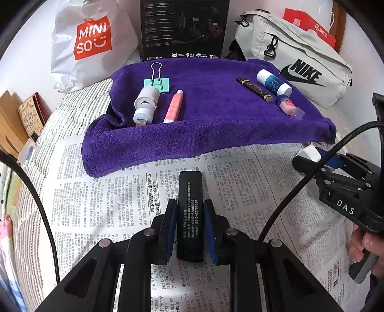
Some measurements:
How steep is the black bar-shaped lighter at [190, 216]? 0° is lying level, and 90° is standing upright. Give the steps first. Ends: upper [191, 170]; lower [189, 262]
Axis, lower to upper (right, down, forward): x=0.01, y=-0.84, z=0.55
Up: x=0.05, y=-0.59, z=-0.81
Result: 3 deg.
